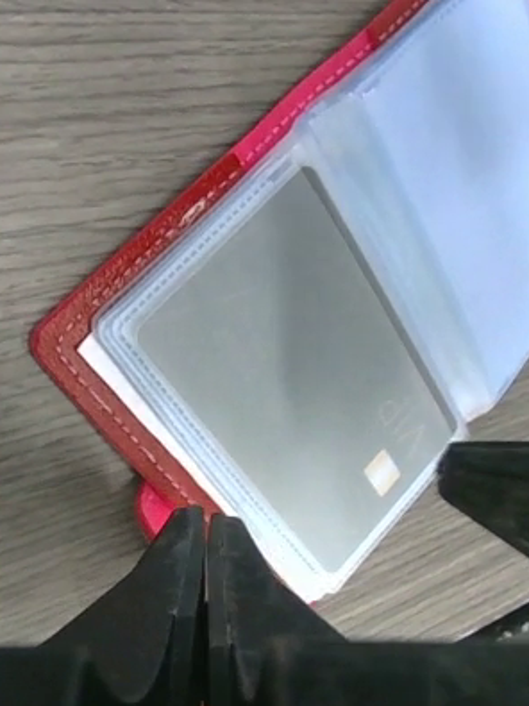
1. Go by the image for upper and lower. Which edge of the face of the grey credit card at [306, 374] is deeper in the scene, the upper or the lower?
the lower edge
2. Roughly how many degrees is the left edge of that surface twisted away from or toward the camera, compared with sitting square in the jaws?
toward the camera by 31 deg
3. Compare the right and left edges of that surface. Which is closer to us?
the left edge
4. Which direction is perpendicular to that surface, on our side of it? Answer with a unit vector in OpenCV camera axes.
(0.57, 0.12, -0.81)
